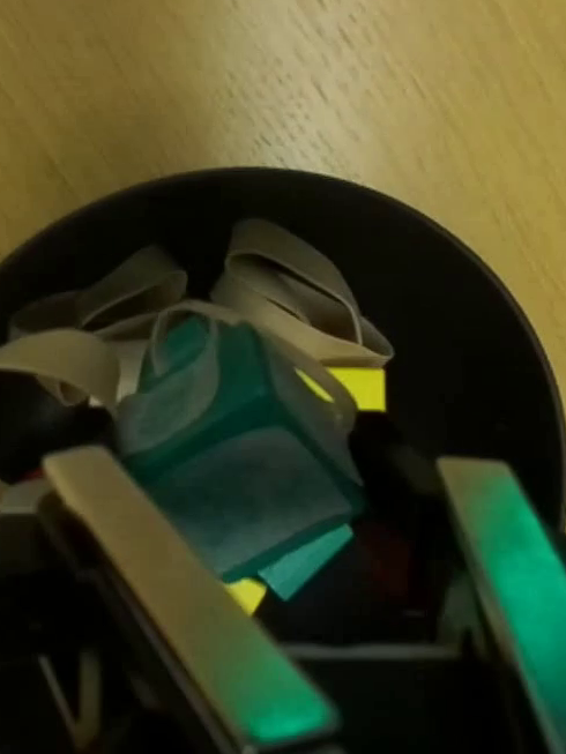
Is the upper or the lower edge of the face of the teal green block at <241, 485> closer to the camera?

The upper edge

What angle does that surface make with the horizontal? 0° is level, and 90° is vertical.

13°

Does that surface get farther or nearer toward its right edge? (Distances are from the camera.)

Farther

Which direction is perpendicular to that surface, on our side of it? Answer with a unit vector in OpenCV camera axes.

[0.23, 0.42, -0.88]

